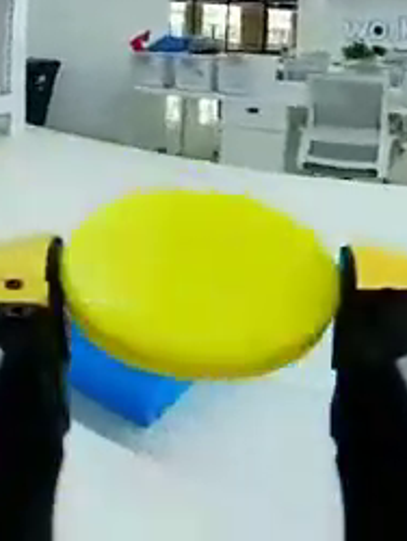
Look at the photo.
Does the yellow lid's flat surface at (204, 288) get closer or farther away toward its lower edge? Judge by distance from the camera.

closer

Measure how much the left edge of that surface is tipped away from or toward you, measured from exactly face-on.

toward by 4°

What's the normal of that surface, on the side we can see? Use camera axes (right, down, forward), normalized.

(0.05, -0.69, -0.72)

